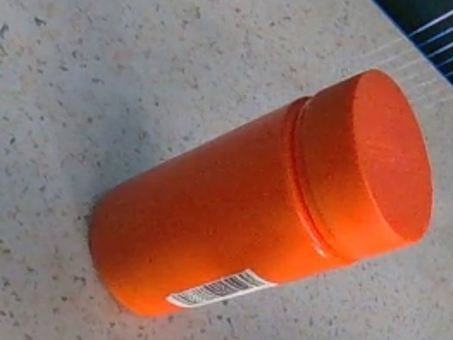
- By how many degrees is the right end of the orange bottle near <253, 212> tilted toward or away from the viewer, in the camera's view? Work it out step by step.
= Ends: right <425, 147>; left <97, 271>
Axis, left to right (right, down, forward): [0.79, -0.33, -0.52]
Result: 33° toward the viewer
